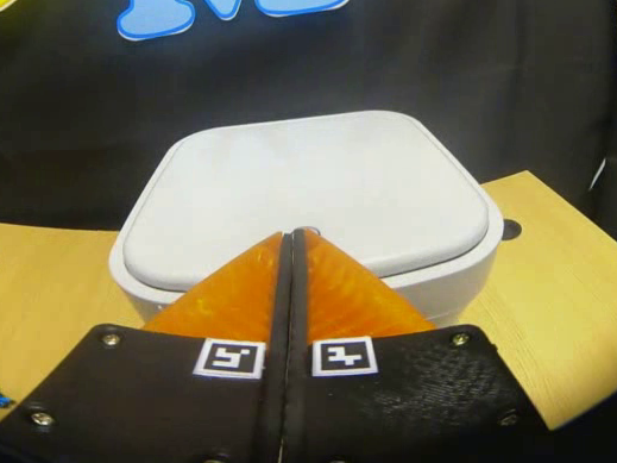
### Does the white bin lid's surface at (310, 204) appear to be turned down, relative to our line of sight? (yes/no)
No.

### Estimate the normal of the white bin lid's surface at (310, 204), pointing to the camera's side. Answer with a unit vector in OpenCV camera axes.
(-0.07, -0.73, -0.68)

